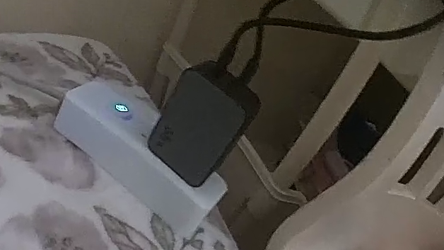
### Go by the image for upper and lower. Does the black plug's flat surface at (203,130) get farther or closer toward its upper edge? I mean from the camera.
closer

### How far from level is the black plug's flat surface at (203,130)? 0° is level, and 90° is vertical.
89°

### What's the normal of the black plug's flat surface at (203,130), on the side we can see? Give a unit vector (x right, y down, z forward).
[-0.27, 0.31, -0.91]

